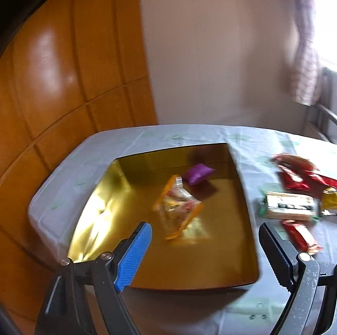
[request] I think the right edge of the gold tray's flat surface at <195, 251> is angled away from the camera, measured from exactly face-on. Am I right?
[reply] No.
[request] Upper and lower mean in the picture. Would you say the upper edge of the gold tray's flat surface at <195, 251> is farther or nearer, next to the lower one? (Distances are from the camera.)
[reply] Farther.
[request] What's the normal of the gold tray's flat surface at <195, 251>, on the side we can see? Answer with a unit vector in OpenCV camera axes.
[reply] [-0.24, -0.78, -0.58]
